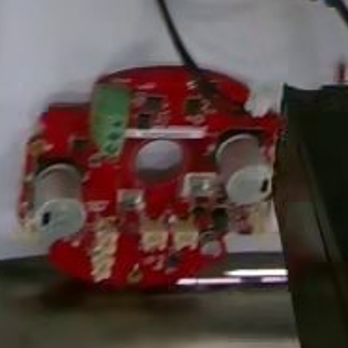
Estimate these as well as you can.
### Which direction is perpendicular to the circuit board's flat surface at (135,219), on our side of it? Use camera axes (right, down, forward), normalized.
(0.22, 0.66, -0.72)

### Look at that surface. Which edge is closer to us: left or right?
left

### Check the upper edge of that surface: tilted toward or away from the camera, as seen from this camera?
toward

